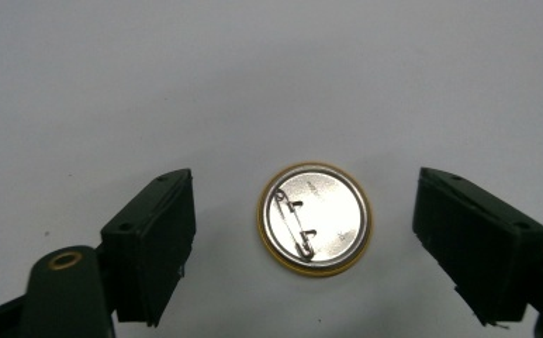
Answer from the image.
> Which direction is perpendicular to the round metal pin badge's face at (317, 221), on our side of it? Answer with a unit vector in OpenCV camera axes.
x=0.03, y=-0.40, z=-0.91
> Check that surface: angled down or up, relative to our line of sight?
up
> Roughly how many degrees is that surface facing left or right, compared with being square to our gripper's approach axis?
2 deg right
